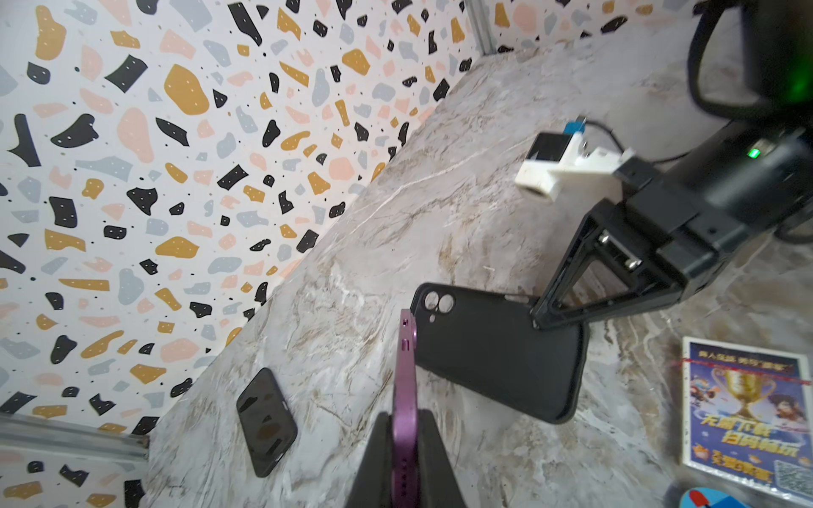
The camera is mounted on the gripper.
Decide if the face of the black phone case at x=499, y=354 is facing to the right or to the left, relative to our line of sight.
Left

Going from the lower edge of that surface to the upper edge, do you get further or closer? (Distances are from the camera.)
Further

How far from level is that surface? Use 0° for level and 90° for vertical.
6 degrees

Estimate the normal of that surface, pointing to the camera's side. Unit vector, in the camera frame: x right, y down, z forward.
[-0.53, -0.49, -0.69]

